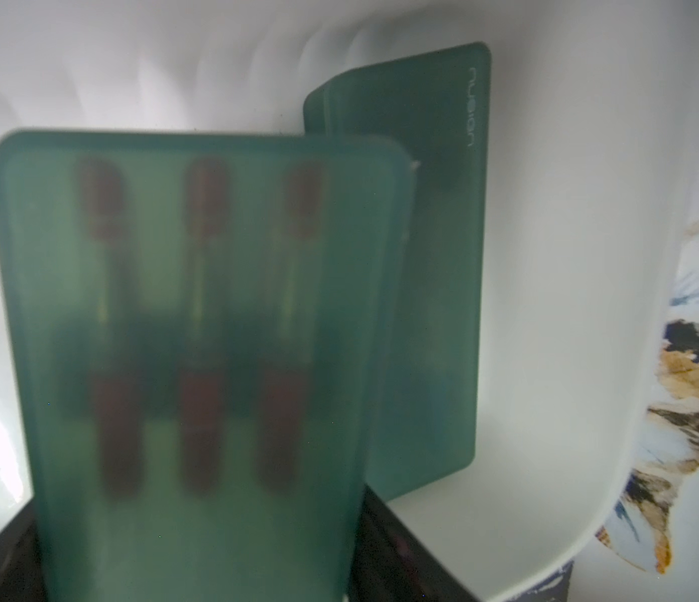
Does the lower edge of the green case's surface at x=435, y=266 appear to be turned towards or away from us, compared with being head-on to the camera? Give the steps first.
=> Normal (right, down, forward): [0.54, 0.30, -0.79]
Result: Away
